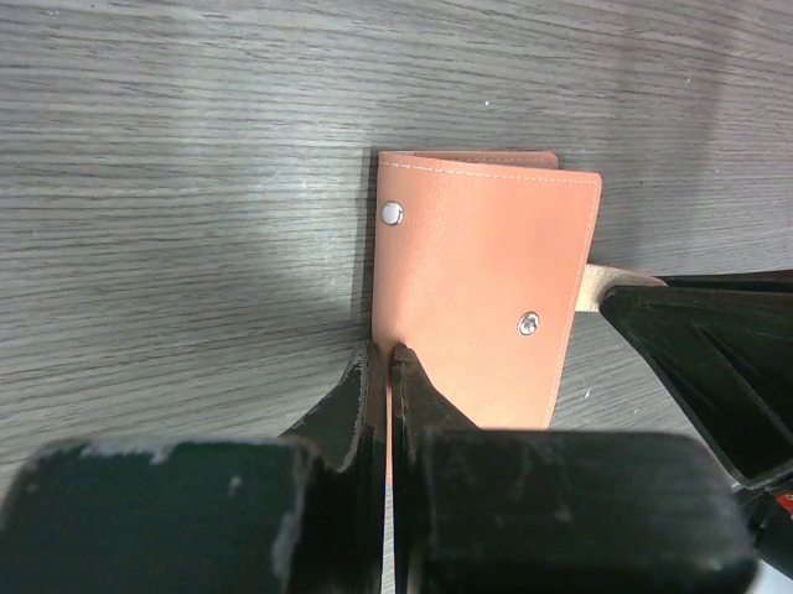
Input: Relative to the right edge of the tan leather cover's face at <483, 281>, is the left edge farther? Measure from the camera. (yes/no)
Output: no
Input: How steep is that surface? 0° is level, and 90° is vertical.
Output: 4 degrees
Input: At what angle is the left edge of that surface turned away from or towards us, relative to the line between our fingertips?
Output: 26 degrees towards
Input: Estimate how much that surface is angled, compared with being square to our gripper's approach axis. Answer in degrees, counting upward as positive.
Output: 29
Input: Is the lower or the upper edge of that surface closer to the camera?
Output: upper
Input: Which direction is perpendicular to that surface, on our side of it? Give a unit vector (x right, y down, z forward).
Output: (0.44, 0.32, -0.84)
